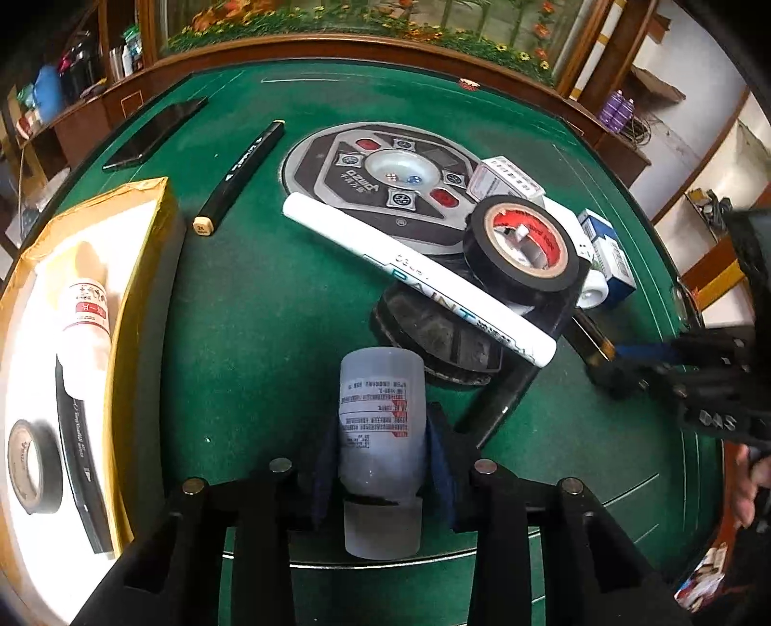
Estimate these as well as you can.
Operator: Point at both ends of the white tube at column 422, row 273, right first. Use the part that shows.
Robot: column 551, row 358 and column 285, row 199
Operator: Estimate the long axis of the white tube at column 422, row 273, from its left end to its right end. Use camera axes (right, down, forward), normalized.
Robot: [0.84, 0.52, -0.14]
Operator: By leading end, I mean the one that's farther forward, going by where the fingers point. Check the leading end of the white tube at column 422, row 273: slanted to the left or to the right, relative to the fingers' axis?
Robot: Left.
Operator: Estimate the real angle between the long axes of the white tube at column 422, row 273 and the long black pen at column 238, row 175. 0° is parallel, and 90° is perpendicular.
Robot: 64 degrees.
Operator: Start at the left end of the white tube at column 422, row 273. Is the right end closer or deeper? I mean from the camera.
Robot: Closer.
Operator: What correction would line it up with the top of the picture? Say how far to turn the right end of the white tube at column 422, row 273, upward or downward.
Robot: Turn it 31 degrees up.
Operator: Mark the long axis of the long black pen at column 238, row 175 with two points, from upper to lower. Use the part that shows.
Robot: column 282, row 120 and column 200, row 235
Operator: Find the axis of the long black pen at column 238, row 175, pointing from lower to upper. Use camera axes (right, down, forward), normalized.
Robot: [0.11, -0.87, 0.48]
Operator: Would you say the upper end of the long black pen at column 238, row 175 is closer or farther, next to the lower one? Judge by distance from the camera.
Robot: Farther.
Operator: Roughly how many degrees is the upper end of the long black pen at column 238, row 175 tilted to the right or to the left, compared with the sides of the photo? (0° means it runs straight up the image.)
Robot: 36 degrees right.
